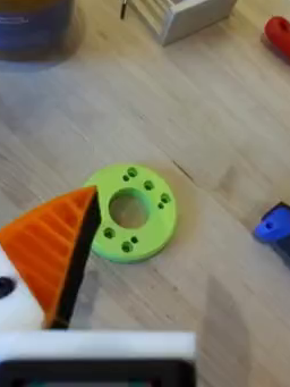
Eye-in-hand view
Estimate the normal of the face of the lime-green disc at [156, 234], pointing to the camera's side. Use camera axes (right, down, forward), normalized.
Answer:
[0.21, -0.35, -0.91]
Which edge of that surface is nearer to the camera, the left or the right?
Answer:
the left edge
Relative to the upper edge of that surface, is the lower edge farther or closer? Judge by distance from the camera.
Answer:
closer
